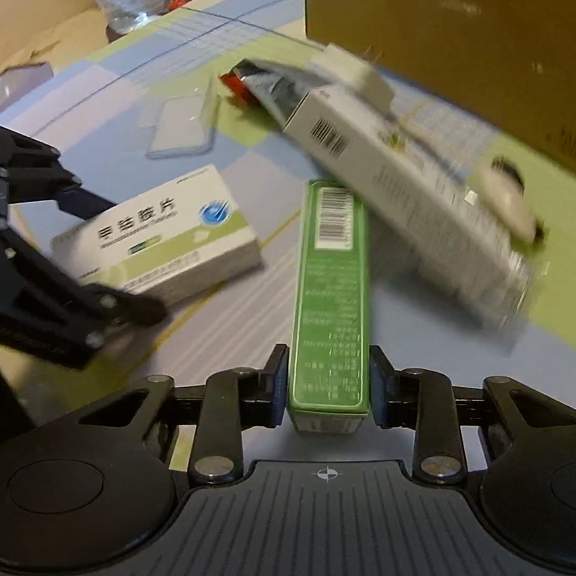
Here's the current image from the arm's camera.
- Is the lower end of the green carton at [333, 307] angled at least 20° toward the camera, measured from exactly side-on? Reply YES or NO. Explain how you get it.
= Ends: lower [327, 433]; upper [338, 180]
Axis, upper to lower (right, down, forward): (-0.10, 0.81, -0.58)
Result: YES
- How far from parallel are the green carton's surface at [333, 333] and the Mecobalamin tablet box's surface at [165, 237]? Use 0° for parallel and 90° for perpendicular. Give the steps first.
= Normal (right, down, forward): (-0.07, -0.54, -0.84)
Other normal: (-0.05, -0.44, -0.89)
Result: 7°
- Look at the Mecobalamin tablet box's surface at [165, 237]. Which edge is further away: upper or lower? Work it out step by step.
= Normal (right, down, forward): (-0.05, -0.44, -0.89)
Result: upper
